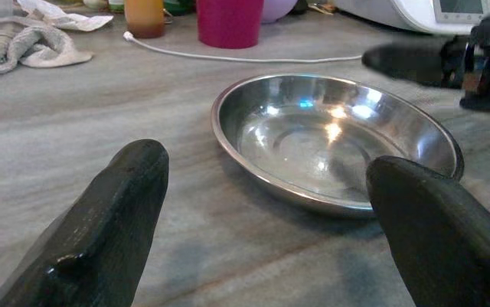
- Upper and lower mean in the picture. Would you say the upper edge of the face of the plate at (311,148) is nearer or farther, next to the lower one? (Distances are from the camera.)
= farther
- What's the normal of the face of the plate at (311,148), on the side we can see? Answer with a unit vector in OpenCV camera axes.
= (0.07, -0.76, -0.64)
